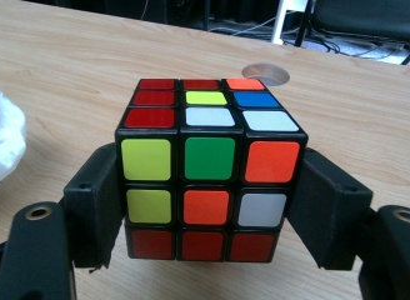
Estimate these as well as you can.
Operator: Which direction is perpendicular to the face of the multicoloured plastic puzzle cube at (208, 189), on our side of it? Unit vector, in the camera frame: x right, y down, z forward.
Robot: [0.07, 0.43, -0.90]
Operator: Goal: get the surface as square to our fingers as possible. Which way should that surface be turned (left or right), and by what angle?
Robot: turn it right by 2°
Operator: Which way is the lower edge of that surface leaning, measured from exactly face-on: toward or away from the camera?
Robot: away
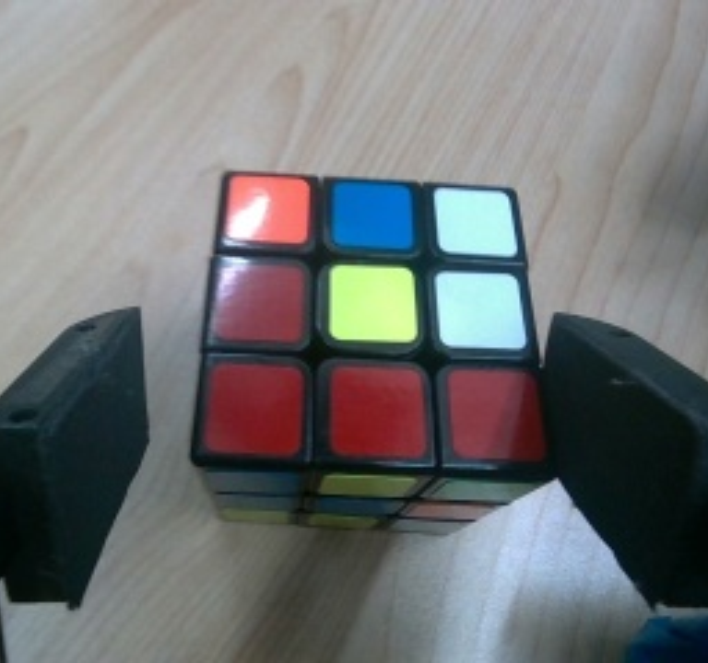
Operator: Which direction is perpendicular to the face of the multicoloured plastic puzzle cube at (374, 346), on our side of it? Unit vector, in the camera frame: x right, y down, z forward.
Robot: [0.12, -0.42, -0.90]
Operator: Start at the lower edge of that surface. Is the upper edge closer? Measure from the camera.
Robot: no
